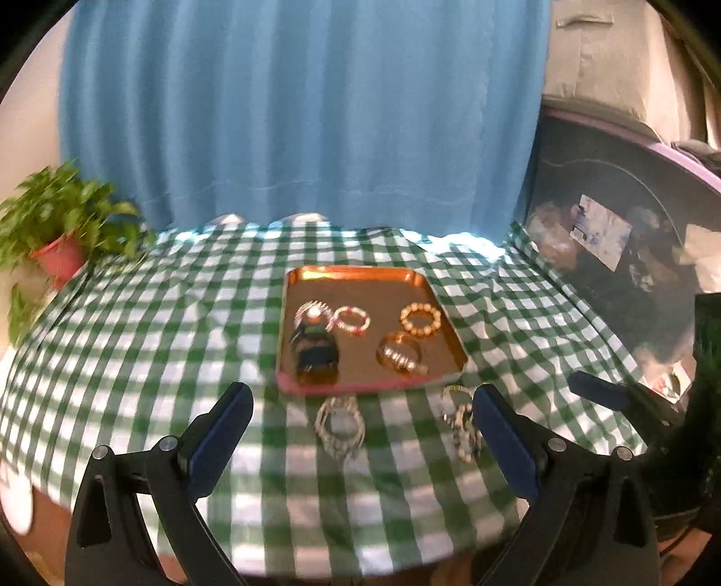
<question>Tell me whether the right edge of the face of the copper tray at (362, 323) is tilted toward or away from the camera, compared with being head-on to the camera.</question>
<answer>Away</answer>
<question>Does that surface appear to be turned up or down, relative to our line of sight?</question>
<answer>Up</answer>
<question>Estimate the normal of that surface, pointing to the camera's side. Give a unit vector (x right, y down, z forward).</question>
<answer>[0.10, -0.79, -0.60]</answer>
